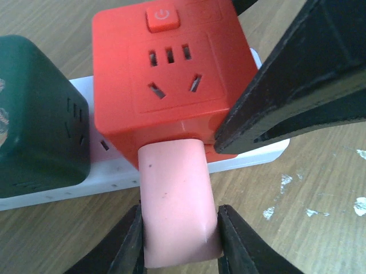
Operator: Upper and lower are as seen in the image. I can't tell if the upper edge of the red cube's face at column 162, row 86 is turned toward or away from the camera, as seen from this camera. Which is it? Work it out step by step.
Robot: Normal (right, down, forward): [-0.07, -0.37, -0.93]
Result: Away.
